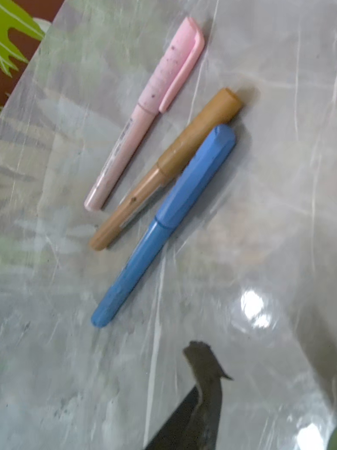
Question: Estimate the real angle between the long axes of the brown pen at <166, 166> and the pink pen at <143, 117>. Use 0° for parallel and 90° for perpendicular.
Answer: 13°.

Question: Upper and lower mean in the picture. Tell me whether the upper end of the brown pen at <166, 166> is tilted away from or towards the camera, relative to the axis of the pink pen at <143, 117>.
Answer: Towards.

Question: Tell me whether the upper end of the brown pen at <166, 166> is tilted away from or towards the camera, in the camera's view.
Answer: Towards.

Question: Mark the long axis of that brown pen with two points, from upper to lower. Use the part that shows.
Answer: <233, 92> and <92, 248>

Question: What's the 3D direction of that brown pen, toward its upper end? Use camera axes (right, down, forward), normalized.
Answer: x=0.54, y=-0.54, z=-0.65

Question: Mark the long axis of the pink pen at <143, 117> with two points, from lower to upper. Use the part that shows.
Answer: <88, 210> and <199, 25>

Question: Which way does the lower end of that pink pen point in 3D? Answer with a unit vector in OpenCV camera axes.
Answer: x=-0.49, y=0.71, z=0.51

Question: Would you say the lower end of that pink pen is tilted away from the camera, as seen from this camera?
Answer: Yep.

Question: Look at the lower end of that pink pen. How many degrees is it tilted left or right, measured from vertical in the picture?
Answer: Left by 31°.

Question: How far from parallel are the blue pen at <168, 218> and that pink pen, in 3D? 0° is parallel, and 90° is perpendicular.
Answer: 2°.

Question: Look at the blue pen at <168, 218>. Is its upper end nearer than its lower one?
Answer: Yep.

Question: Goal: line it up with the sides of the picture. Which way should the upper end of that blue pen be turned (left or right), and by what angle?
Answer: Turn it left by 33°.

